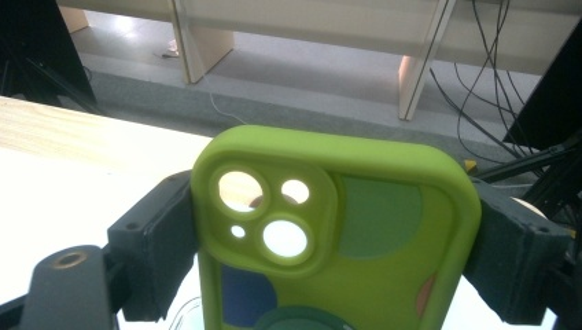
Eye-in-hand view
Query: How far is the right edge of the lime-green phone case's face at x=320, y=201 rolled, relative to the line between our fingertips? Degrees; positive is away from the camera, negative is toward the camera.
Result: -8
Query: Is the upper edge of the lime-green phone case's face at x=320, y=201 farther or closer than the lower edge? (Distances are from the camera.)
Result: closer
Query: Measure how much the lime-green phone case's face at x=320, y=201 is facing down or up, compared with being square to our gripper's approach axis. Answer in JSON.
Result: {"direction": "down", "degrees": 2}
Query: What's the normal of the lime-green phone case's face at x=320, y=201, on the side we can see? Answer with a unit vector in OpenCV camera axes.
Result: [-0.13, 0.34, -0.93]
